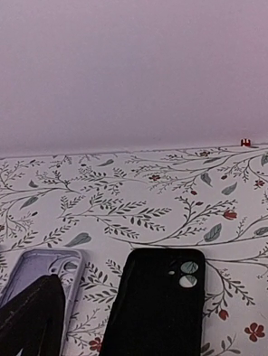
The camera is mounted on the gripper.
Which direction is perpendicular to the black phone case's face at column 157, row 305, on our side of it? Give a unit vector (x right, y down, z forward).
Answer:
[-0.14, -0.83, -0.55]
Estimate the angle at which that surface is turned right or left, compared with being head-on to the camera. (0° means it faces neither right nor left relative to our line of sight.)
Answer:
8 degrees left
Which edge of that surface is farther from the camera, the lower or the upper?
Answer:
The upper edge
